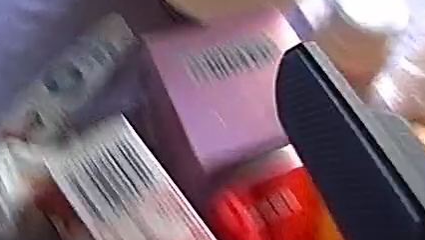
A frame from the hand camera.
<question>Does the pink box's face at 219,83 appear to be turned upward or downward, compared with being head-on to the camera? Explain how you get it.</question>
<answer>Normal (right, down, forward): x=0.18, y=-0.56, z=-0.81
Result: up</answer>
